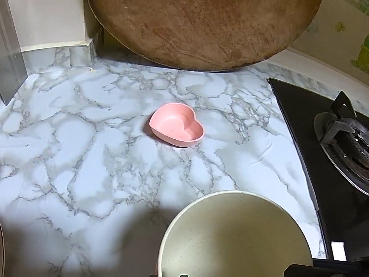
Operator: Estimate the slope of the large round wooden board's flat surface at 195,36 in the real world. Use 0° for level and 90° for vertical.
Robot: 87°
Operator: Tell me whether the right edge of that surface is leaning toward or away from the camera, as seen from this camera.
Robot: Away from the camera
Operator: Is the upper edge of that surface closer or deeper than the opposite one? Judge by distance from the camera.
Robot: Closer
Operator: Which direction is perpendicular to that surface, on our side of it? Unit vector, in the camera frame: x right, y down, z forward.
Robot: x=0.12, y=0.75, z=-0.65
